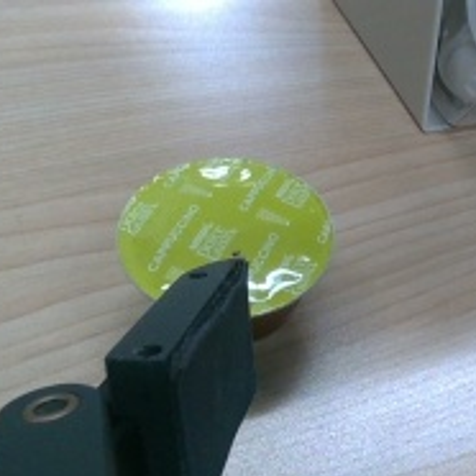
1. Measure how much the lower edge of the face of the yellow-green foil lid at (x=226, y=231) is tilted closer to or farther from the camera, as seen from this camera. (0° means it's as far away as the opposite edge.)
Closer to the camera by 39°.
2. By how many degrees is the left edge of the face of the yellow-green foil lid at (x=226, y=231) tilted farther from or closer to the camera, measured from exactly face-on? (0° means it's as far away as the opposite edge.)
Farther from the camera by 6°.
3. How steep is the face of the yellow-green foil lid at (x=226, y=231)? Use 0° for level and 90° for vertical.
2°.
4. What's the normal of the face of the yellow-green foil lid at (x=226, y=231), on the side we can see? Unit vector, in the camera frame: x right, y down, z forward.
[-0.07, -0.62, -0.78]
